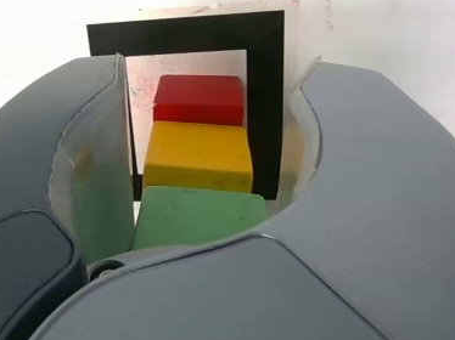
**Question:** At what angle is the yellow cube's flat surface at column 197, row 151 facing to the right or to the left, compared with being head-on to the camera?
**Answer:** 8° right.

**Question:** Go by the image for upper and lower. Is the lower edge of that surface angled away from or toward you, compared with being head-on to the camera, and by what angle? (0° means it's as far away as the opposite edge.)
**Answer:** 55° toward.

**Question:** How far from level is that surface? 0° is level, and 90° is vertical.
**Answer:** 83°.

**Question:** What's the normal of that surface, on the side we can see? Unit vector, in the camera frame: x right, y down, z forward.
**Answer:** (0.11, -0.80, -0.59)

